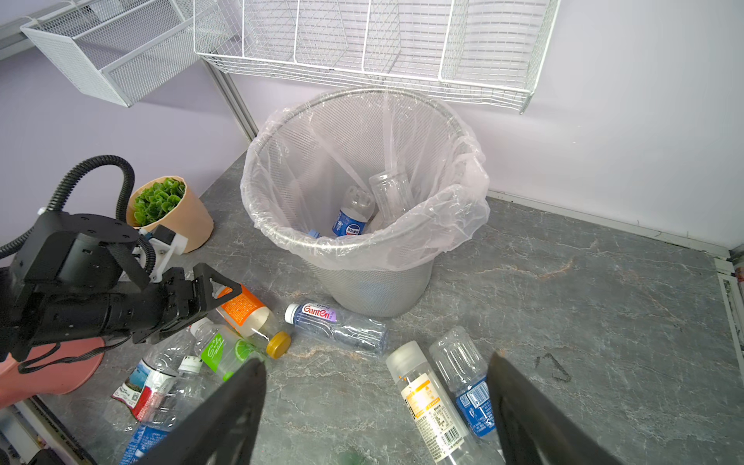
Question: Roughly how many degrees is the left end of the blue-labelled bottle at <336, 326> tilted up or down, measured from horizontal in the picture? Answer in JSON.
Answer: {"direction": "up", "degrees": 20}

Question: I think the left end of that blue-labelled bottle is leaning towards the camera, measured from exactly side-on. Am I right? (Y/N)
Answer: N

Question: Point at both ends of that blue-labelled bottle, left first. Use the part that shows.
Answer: <286, 308> and <386, 344>

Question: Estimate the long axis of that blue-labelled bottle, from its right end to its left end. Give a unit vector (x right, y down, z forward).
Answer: [-0.94, -0.23, 0.23]

